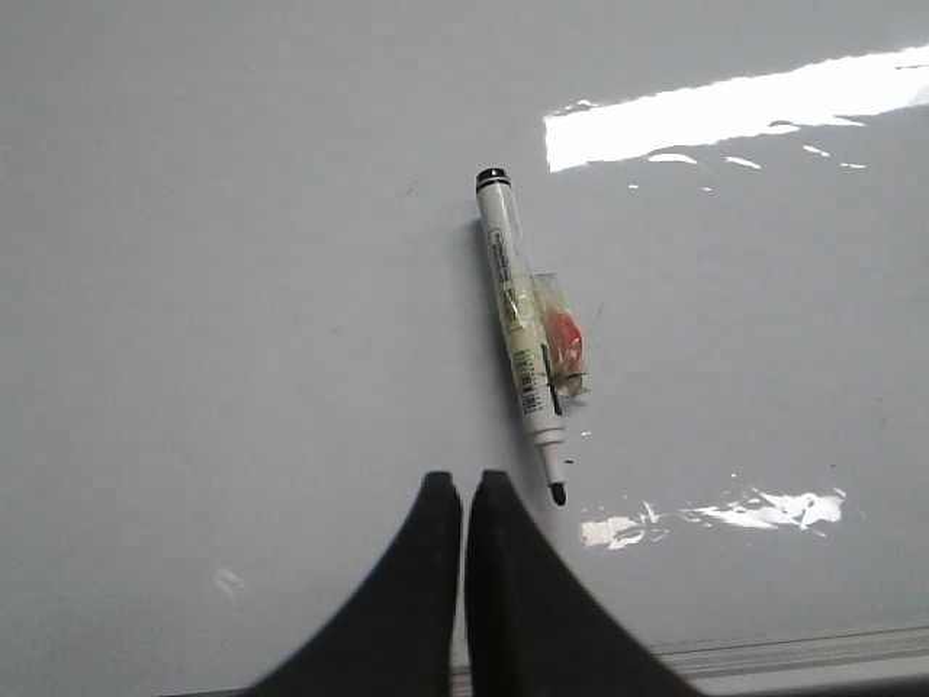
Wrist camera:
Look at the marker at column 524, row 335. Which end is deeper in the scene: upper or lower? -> The upper end.
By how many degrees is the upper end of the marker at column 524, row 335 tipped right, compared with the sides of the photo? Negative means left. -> -13
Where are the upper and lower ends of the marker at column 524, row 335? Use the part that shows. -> column 487, row 169 and column 562, row 504
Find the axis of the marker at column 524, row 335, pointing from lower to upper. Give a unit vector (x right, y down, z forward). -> [-0.19, -0.95, 0.24]
